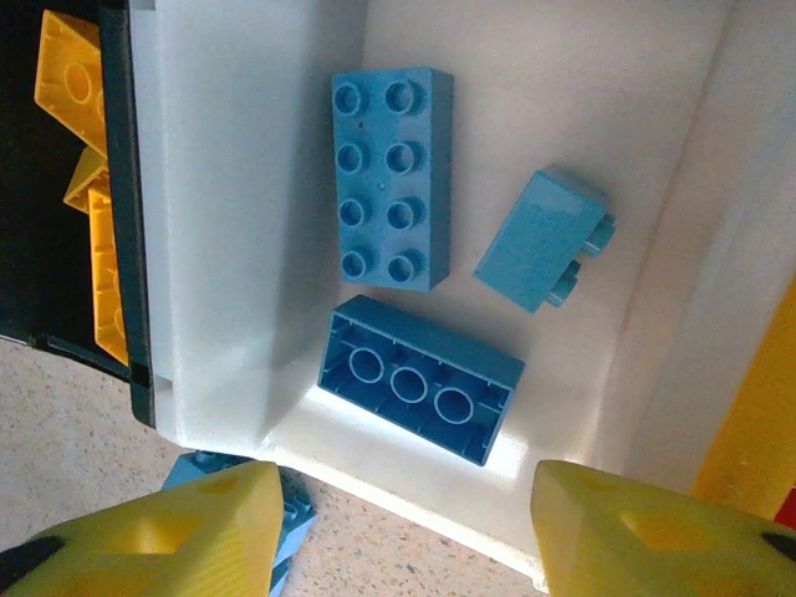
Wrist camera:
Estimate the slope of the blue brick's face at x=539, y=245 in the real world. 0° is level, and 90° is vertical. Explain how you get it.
Normal (right, down, forward): [-0.44, 0.28, -0.85]
Up: [-0.41, 0.29, -0.86]
Result: 2°

